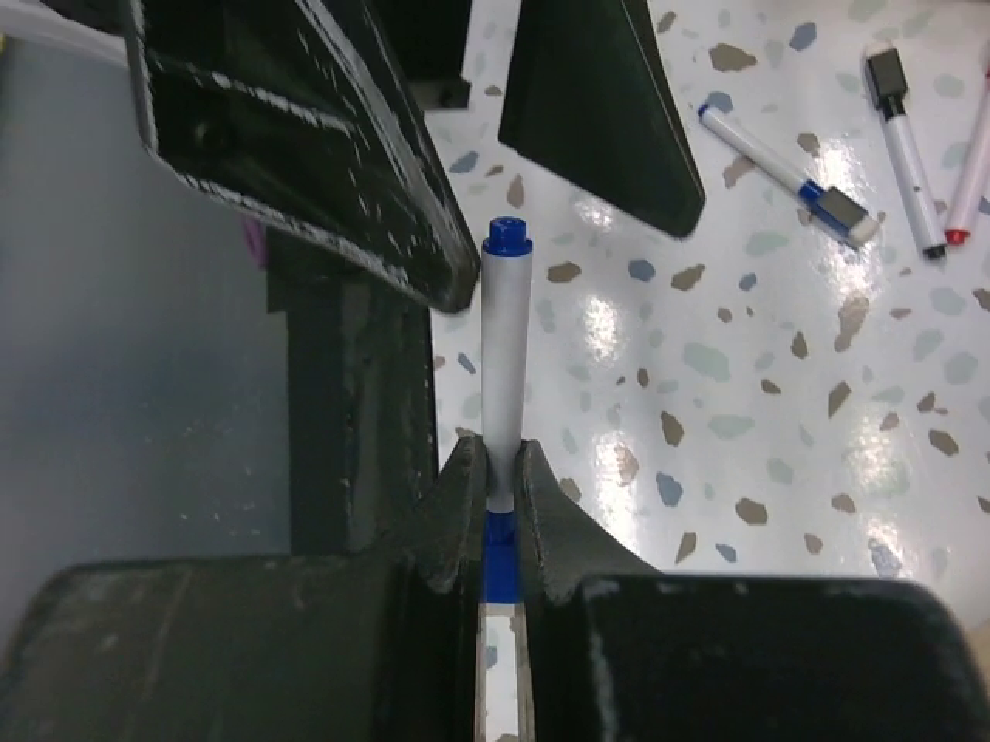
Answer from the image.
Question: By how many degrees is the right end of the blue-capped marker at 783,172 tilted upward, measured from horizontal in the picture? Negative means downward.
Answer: -37

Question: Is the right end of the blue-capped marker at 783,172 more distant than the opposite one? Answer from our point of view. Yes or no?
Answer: No

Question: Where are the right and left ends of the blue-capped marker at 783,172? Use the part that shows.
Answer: 871,237 and 699,109

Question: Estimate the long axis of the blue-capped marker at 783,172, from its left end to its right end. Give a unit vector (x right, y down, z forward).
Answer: [0.58, 0.70, -0.42]

